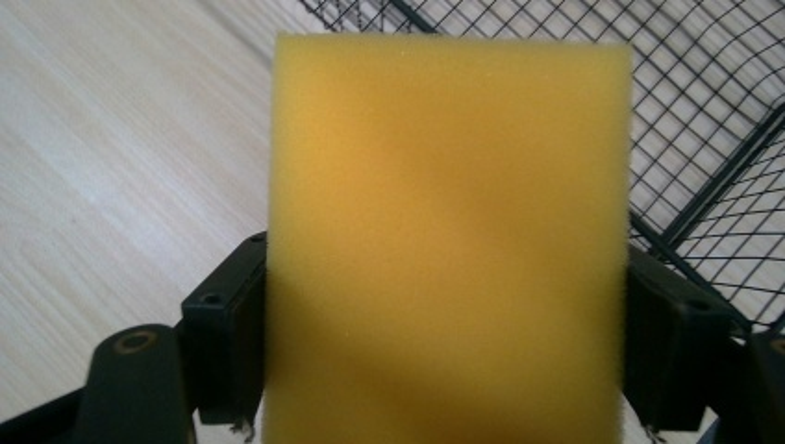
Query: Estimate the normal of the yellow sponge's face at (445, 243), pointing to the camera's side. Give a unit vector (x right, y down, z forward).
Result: (0.00, 0.04, -1.00)
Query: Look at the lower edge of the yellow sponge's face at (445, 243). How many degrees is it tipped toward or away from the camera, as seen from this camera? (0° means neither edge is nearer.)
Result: away from the camera by 5 degrees
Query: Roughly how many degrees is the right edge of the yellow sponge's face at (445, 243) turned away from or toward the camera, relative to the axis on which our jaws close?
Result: 0 degrees
